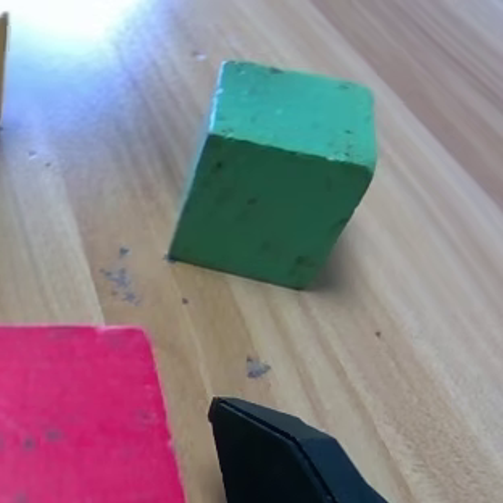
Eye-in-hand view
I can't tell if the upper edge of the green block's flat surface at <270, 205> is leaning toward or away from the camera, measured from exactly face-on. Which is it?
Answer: Toward
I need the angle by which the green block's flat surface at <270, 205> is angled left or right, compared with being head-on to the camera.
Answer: 1° left
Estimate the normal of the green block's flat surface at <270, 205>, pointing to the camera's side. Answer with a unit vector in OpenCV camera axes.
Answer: (-0.04, 0.54, -0.84)
